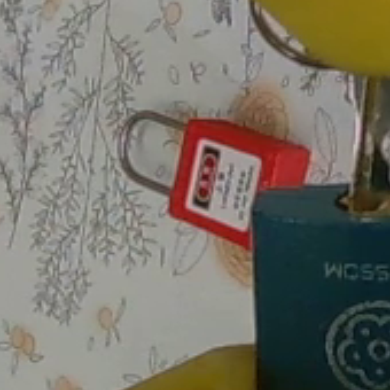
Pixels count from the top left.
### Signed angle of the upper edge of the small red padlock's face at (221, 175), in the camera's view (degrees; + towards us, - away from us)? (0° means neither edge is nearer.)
1

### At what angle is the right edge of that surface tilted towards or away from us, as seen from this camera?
39 degrees towards.

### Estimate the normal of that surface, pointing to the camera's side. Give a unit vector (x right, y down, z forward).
(-0.66, 0.03, -0.75)

